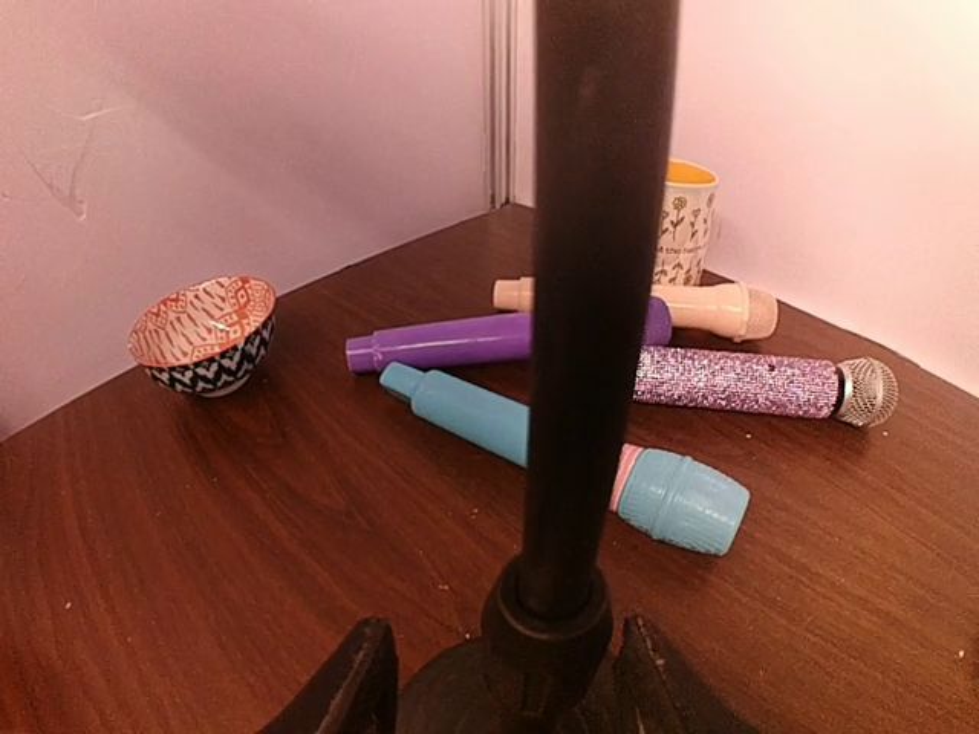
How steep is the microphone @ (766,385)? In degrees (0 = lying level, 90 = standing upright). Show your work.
Ends: left (635,372); right (897,398)
Axis, right to left (right, down, forward): x=-0.98, y=-0.10, z=0.20
Up: x=0.00, y=-0.80, z=-0.61
Result: 2 degrees

